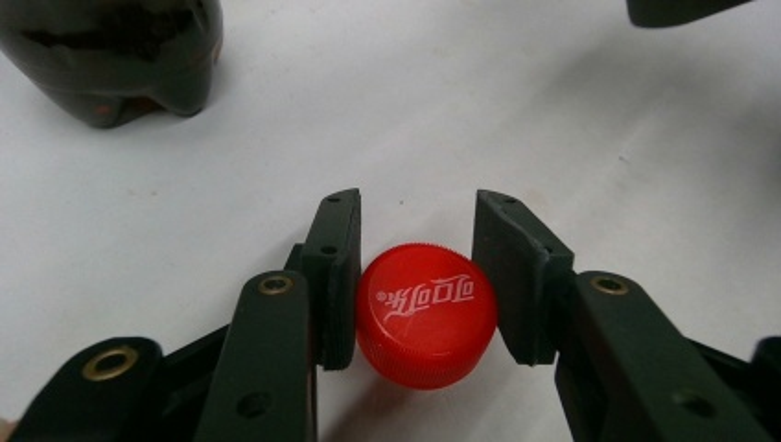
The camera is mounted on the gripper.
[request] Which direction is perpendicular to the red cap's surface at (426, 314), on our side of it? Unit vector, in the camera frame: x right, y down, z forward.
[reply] (0.10, -0.60, -0.80)
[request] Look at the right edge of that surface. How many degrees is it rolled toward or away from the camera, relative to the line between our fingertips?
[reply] 6 degrees away from the camera
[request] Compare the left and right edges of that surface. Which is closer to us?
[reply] the left edge
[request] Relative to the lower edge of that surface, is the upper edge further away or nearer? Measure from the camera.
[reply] further away
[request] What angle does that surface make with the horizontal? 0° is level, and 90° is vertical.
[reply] 6 degrees
